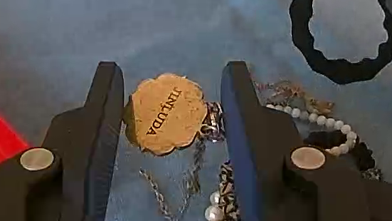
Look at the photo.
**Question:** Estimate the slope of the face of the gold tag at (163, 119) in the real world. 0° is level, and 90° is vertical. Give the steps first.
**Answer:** Normal (right, down, forward): (-0.10, -0.23, -0.97)
Up: (0.14, -0.60, -0.79)
Result: 28 degrees.

